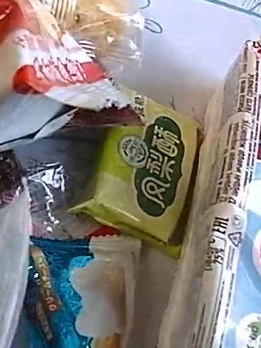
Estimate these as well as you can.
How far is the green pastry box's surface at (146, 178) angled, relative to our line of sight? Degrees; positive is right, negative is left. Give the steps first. Normal (right, down, forward): (0.40, -0.31, -0.86)
Result: 27
